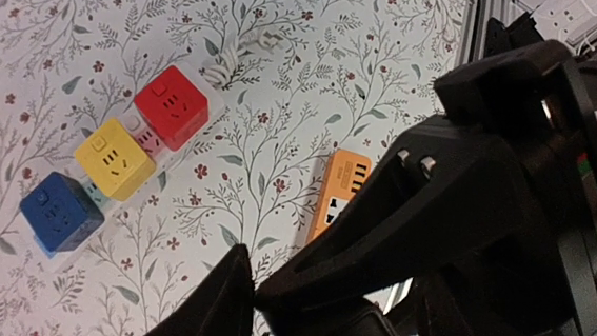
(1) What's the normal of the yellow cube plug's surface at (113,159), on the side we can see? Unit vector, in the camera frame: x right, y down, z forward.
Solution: (0.25, -0.17, -0.95)
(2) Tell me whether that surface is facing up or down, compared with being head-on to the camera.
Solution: Up.
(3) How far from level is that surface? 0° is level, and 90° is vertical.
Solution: 3 degrees.
